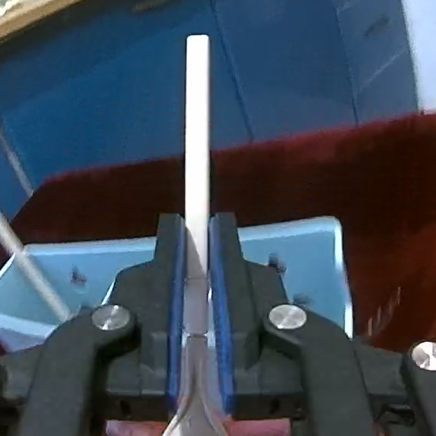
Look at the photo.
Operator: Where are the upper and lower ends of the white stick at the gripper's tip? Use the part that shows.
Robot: x=197, y=35 and x=198, y=334
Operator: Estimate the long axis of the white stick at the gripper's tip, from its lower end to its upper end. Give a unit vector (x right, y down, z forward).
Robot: (-0.02, -0.97, 0.24)
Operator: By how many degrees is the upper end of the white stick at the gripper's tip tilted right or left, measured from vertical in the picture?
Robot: 0 degrees
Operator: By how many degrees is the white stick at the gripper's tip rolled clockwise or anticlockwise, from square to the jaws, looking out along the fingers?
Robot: 0 degrees
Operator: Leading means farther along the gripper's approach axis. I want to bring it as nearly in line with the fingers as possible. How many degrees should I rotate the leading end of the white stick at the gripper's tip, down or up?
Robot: turn it 48 degrees down
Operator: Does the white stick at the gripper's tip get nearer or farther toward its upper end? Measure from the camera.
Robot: farther
